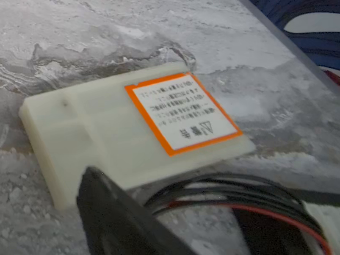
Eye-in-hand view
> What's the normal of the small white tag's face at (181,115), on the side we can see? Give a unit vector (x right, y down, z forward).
(0.50, -0.43, -0.75)
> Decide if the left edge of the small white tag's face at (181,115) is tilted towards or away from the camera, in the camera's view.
Towards the camera
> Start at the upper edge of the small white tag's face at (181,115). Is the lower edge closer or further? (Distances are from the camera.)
Closer
